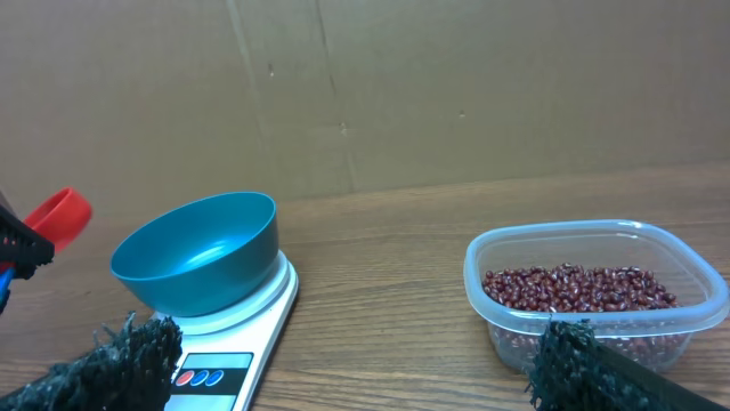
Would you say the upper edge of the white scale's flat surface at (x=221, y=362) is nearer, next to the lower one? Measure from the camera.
Nope
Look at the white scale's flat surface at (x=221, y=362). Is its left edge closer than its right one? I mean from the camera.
Nope
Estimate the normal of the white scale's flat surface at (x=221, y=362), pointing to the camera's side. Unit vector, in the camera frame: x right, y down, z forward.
[-0.17, -0.83, -0.52]
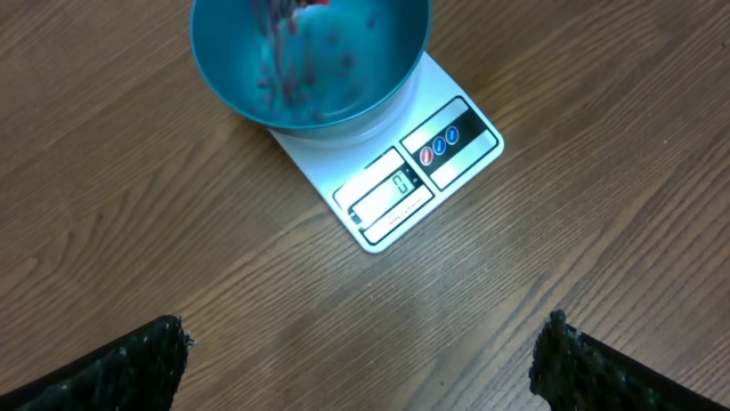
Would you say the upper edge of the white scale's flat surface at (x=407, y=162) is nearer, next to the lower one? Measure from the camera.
Nope
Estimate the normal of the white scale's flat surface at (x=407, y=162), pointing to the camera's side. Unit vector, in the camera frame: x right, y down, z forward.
[0.00, -0.12, -0.99]
